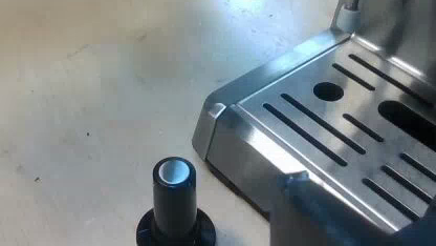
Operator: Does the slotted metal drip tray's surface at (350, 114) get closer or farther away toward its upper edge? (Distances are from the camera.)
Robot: Farther away.
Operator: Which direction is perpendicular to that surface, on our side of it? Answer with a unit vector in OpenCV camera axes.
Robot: (0.04, -0.70, -0.71)
